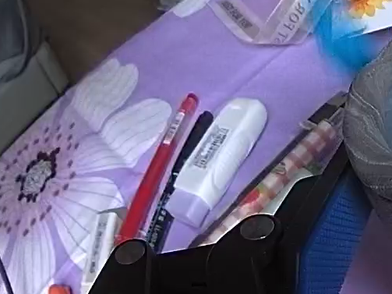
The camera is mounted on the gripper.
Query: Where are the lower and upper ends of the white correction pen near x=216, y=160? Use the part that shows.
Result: x=181, y=225 and x=255, y=97
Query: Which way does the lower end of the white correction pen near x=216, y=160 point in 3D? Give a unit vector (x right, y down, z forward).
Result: x=-0.54, y=0.77, z=-0.33
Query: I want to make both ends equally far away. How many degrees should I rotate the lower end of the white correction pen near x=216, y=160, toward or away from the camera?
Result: turn it 20 deg away from the camera
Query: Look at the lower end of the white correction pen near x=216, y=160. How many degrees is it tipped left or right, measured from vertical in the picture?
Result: 30 deg left
